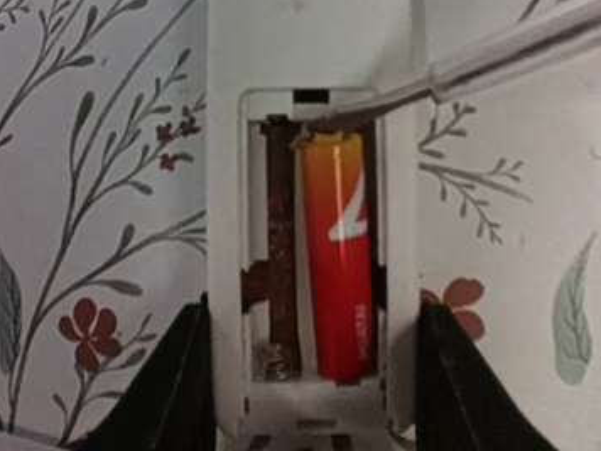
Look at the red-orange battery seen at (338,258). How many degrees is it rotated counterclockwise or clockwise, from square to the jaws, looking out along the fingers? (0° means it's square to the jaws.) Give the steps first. Ends: upper (330,133); lower (345,382)
Axis, lower to upper (right, down, forward): [-0.06, -0.98, -0.16]
Fingers: [0.02, -0.69, 0.72]
Result: Counterclockwise by 4°
